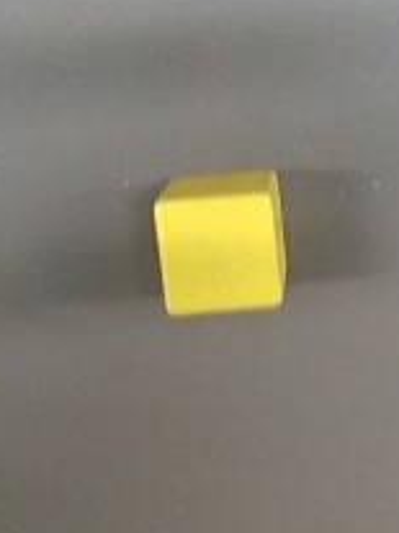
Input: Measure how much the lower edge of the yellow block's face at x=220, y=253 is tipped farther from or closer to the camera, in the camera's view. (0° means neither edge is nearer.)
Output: 14 degrees farther from the camera
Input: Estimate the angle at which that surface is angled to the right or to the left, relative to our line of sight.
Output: 8 degrees to the left
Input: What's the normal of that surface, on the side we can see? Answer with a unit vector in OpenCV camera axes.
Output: (-0.15, 0.25, -0.96)
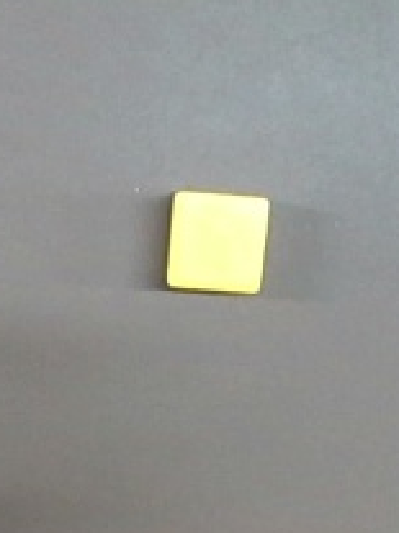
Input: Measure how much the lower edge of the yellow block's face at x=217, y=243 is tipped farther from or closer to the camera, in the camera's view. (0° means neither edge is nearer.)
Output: 1 degree farther from the camera
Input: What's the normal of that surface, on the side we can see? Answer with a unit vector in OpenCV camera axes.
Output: (0.02, 0.04, -1.00)
